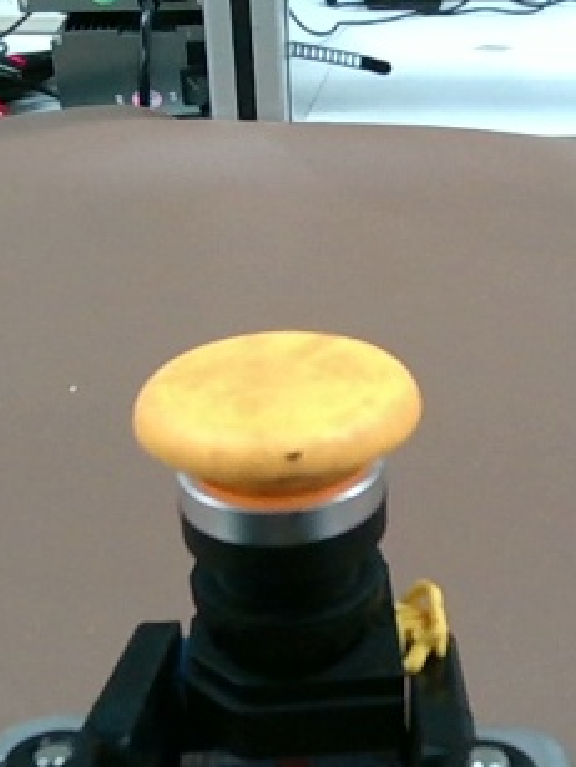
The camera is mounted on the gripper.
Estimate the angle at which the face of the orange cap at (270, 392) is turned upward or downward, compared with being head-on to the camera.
58 degrees up
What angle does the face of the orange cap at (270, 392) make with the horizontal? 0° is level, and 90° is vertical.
2 degrees
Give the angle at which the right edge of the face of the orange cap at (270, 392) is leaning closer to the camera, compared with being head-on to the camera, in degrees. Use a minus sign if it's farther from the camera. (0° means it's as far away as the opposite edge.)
6
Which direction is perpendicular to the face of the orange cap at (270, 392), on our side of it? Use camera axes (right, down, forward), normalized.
x=-0.05, y=-0.85, z=-0.52
